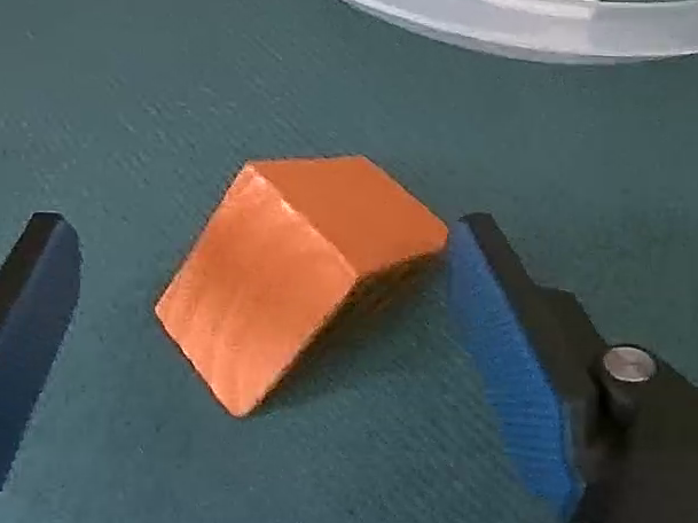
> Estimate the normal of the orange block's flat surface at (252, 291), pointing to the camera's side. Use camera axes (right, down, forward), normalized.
(-0.47, 0.18, -0.86)
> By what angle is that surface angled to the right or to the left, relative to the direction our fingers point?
to the left by 37 degrees
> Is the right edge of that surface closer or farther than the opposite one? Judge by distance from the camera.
closer
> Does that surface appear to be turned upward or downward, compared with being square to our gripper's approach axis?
upward
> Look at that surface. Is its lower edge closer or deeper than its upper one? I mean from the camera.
deeper
